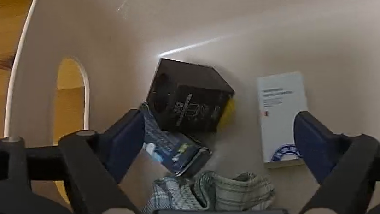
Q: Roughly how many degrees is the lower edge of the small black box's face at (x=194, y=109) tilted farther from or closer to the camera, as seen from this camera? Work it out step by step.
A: Normal (right, down, forward): (0.35, 0.50, -0.79)
Result: 33° farther
